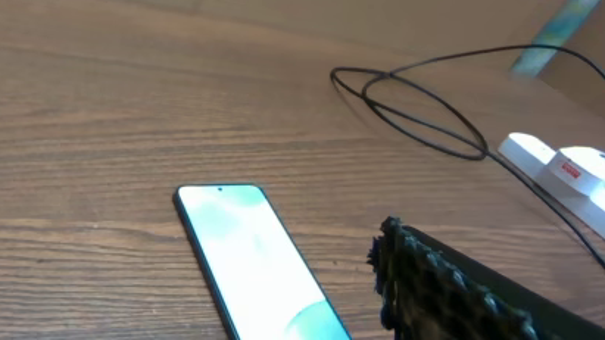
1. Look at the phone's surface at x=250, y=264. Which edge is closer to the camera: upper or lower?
lower
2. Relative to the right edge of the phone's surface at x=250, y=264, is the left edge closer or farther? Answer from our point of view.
closer
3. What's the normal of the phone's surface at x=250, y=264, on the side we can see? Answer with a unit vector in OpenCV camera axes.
(0.42, -0.72, -0.56)
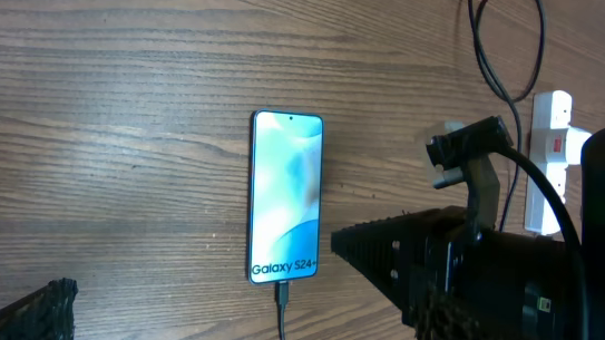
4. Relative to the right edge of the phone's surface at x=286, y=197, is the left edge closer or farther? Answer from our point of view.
closer
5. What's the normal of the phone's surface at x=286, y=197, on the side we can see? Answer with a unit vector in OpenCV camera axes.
(0.54, 0.04, -0.84)
